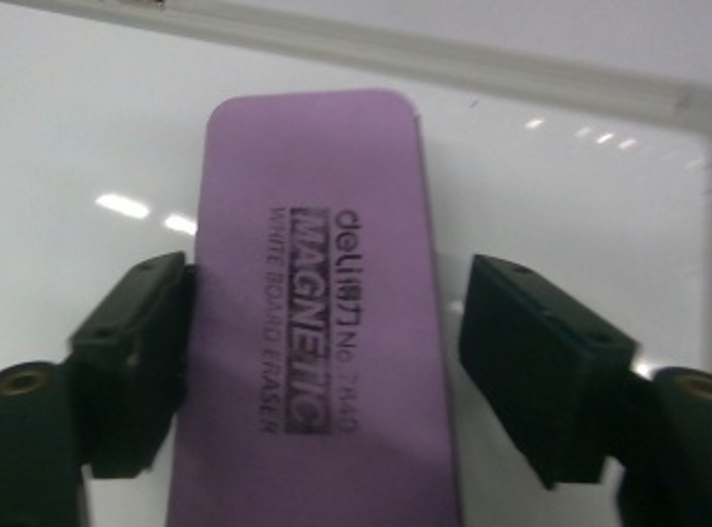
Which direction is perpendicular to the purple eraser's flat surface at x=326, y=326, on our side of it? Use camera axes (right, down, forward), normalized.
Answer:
(0.02, -0.32, -0.95)
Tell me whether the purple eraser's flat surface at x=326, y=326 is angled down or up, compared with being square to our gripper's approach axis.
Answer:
Up
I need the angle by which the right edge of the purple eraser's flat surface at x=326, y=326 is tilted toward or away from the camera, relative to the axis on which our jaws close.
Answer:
Toward by 8 degrees
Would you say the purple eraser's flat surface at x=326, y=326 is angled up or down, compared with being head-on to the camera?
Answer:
Up
